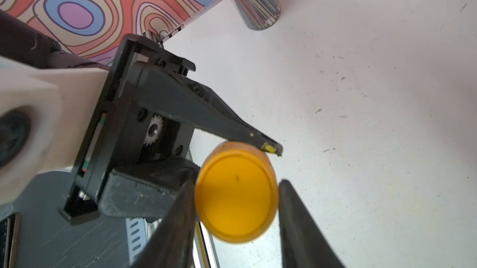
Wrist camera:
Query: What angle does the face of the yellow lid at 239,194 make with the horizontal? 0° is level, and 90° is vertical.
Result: 26°
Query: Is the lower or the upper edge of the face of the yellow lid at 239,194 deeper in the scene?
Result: Lower
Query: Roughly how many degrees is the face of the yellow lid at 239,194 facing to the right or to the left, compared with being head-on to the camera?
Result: 5° left
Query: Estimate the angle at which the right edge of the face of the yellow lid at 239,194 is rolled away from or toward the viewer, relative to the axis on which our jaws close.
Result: 5° toward
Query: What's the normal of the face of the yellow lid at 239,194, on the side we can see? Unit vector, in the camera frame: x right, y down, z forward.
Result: [-0.09, 0.15, -0.99]
